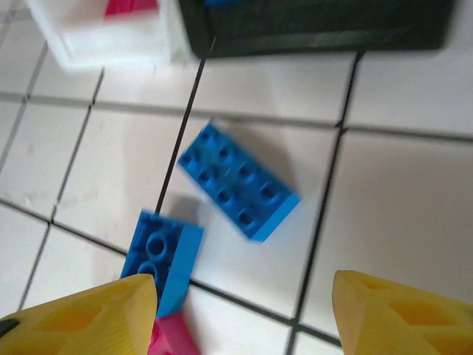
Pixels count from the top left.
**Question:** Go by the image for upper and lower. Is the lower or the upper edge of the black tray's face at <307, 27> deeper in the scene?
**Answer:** lower

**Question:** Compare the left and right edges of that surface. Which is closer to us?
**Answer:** right

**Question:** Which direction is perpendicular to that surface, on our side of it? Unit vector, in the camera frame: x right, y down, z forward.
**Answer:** [-0.44, 0.54, -0.71]

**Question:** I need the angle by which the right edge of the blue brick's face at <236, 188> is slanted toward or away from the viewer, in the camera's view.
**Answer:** toward by 26°

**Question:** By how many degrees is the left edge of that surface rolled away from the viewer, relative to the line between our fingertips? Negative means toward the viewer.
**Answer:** 24

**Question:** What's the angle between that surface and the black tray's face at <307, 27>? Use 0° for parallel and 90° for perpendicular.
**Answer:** 46°

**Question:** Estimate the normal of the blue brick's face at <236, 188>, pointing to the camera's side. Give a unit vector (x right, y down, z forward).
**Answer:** [-0.43, -0.22, -0.87]

